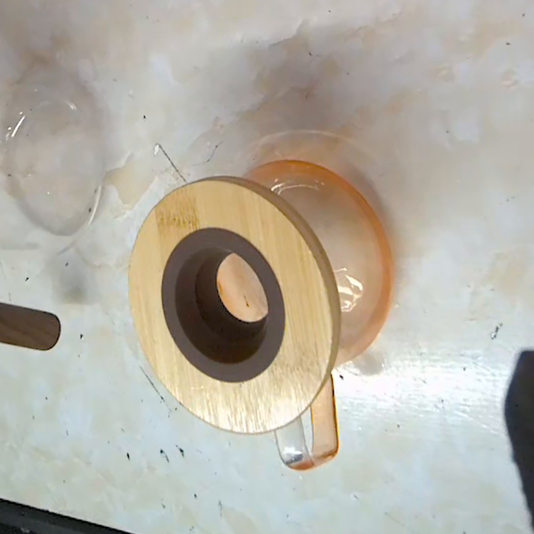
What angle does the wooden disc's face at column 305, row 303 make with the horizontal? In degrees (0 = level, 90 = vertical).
1°.
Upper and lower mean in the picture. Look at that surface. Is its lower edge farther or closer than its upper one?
Farther.
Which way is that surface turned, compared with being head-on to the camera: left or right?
Left.
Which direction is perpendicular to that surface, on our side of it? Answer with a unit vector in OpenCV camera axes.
x=-0.42, y=0.26, z=-0.87
